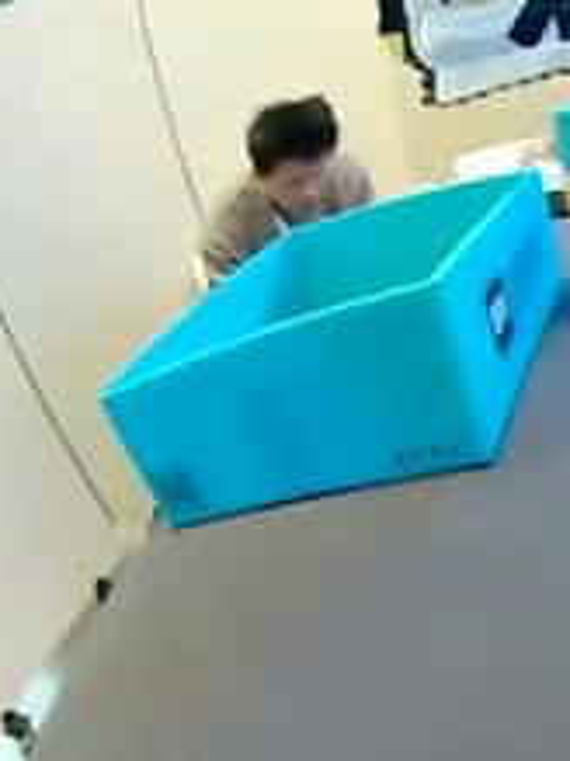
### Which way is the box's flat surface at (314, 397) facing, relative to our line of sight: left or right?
Left

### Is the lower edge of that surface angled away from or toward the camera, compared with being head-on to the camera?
Away from the camera

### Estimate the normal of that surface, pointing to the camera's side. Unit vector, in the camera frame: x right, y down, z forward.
x=-0.38, y=0.50, z=-0.78

